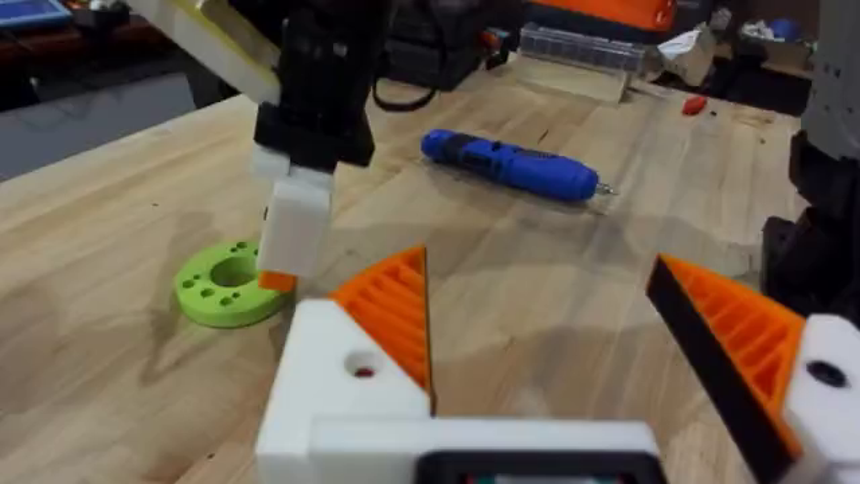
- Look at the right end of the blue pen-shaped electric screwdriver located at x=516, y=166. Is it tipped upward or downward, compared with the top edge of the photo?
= downward
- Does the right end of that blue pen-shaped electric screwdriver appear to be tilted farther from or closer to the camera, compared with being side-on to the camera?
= closer to the camera
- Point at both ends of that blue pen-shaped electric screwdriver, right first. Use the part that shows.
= x=614, y=193 and x=422, y=140
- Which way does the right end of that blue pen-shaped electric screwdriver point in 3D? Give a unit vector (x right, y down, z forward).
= (0.88, 0.32, -0.35)
